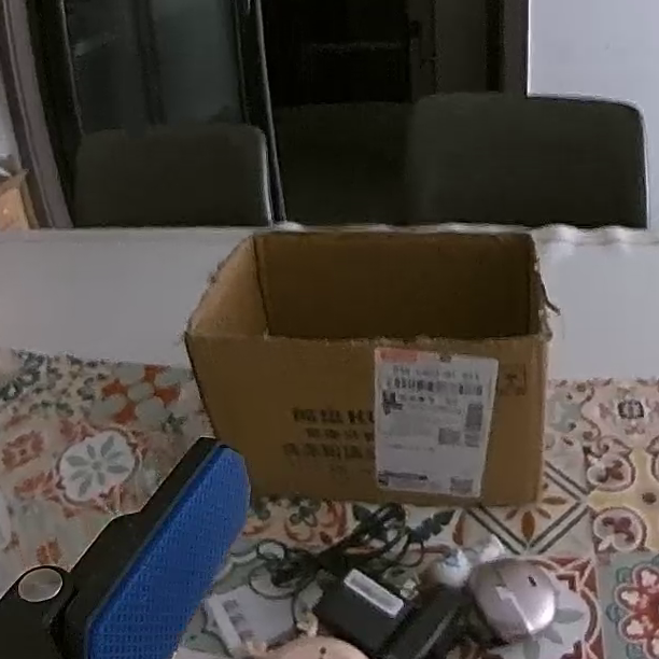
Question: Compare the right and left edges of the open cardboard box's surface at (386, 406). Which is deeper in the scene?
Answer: the left edge

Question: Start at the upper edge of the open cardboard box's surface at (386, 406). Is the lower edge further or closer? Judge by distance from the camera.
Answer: further

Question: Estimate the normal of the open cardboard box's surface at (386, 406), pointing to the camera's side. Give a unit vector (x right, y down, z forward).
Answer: (-0.22, 0.56, -0.80)

